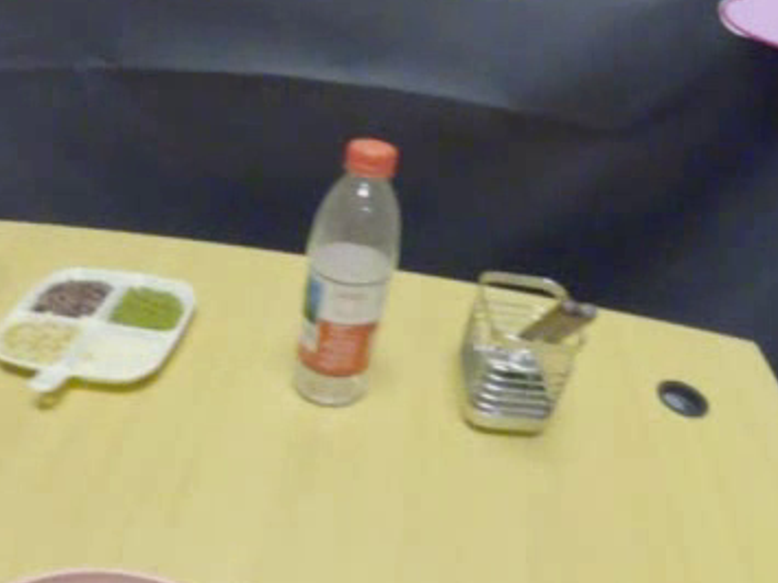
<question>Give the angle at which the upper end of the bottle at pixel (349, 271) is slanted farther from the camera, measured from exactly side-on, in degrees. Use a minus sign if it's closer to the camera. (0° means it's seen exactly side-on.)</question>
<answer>-24</answer>
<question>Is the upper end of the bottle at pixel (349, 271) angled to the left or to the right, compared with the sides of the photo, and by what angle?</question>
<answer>9° to the right</answer>
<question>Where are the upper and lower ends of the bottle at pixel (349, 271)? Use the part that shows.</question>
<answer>(370, 138) and (328, 406)</answer>
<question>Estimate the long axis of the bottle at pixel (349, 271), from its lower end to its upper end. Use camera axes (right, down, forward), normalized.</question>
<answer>x=0.15, y=-0.90, z=-0.41</answer>
